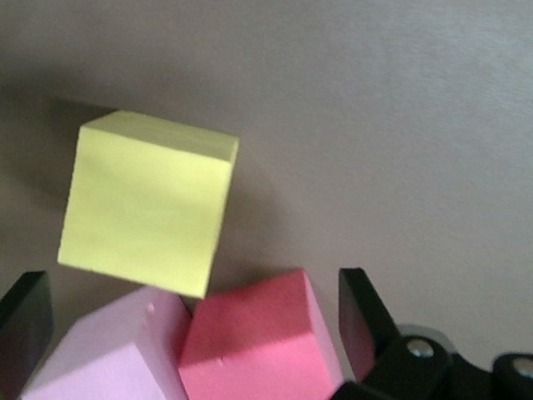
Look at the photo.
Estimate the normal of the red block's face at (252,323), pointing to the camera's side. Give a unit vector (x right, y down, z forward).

x=-0.32, y=-0.90, z=-0.30

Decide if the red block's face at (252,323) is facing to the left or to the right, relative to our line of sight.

To the left

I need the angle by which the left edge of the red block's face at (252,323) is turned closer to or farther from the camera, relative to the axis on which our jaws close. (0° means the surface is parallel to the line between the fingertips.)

Farther from the camera by 19°

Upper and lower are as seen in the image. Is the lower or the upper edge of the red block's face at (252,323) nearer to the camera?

The lower edge

